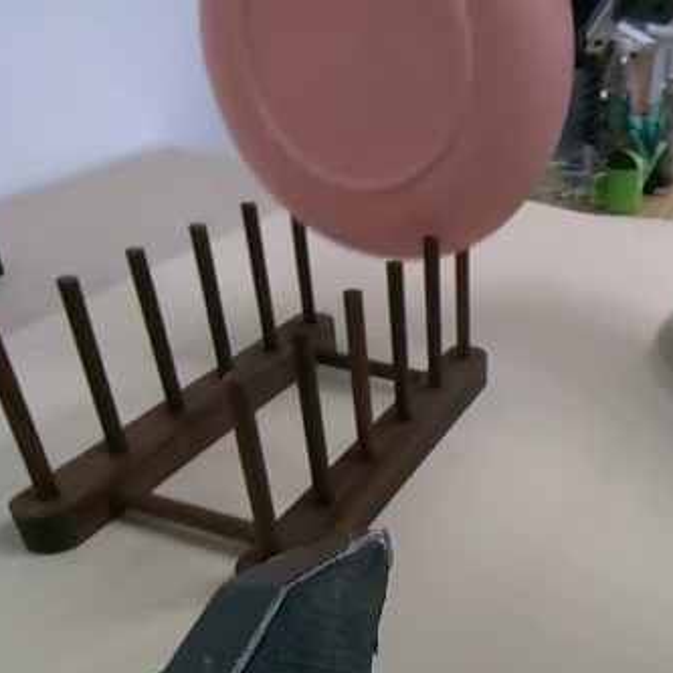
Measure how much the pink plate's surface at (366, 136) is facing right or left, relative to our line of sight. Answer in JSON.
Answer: {"direction": "left", "degrees": 33}
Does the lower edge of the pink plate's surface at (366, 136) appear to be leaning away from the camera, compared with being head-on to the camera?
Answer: Yes.
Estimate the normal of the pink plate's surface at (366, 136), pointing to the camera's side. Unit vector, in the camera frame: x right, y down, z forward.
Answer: x=-0.55, y=0.38, z=-0.74
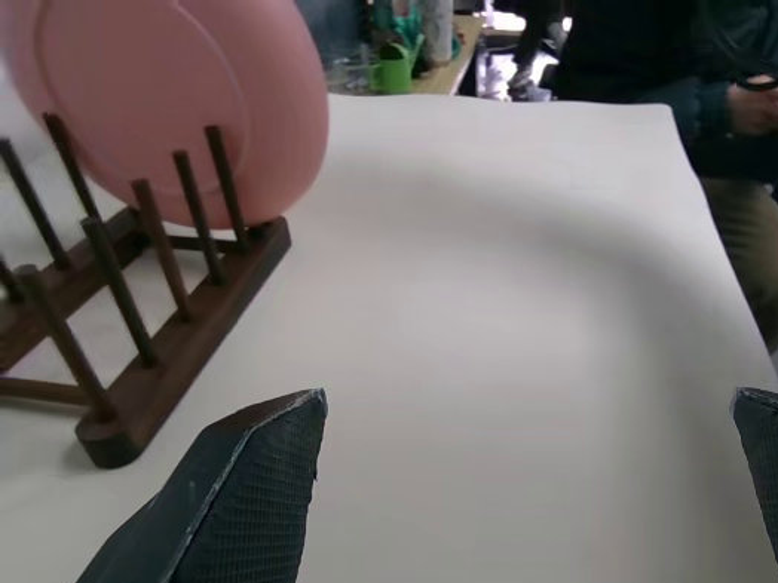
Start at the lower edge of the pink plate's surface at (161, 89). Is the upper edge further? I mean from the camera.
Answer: No.
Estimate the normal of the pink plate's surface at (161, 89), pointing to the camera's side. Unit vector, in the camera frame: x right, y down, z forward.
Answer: x=-0.26, y=0.57, z=-0.78
